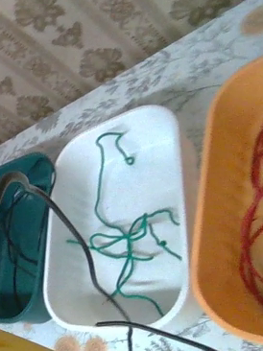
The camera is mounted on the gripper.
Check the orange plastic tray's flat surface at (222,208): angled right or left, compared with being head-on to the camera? right
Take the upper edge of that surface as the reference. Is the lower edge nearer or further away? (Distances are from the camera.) nearer
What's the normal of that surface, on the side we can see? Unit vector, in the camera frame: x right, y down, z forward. (0.76, -0.17, -0.63)
